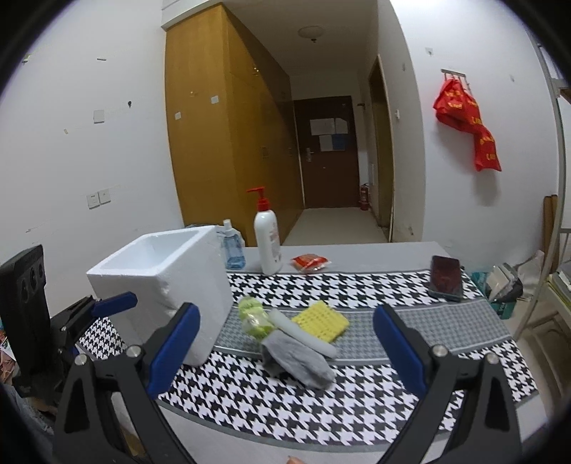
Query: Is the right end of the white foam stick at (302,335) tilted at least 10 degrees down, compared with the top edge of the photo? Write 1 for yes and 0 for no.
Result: 1
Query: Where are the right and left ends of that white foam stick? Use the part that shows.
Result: (337,356) and (268,313)
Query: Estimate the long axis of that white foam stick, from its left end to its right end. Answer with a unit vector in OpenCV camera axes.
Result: [0.82, 0.57, -0.06]
